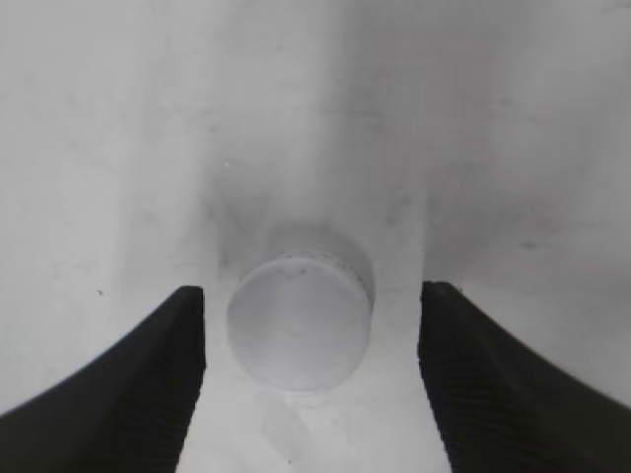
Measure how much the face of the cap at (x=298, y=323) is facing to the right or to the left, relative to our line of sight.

to the left by 6°

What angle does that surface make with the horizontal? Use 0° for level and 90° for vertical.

3°

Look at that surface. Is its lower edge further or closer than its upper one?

further

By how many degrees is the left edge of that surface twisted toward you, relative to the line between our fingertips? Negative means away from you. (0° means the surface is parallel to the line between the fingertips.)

-5

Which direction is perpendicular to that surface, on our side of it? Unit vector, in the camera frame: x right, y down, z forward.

[-0.06, 0.22, -0.97]

